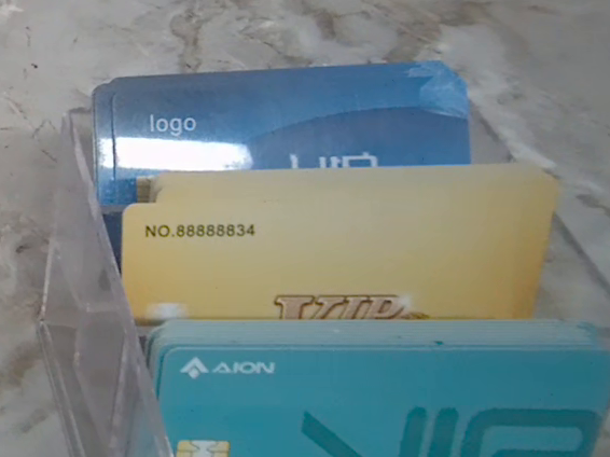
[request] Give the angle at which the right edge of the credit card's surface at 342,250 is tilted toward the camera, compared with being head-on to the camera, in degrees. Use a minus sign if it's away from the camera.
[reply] -32
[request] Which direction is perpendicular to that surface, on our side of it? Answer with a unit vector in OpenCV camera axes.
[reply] x=0.51, y=-0.03, z=-0.86
